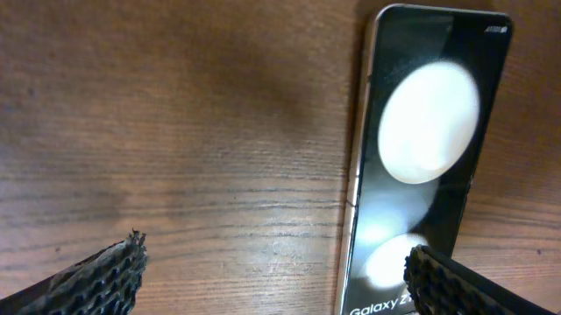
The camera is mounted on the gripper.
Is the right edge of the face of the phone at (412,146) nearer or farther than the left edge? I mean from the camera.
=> farther
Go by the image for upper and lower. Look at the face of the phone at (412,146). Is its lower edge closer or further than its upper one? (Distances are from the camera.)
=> further
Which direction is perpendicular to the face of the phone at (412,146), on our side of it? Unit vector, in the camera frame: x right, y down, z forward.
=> x=0.29, y=0.32, z=-0.90
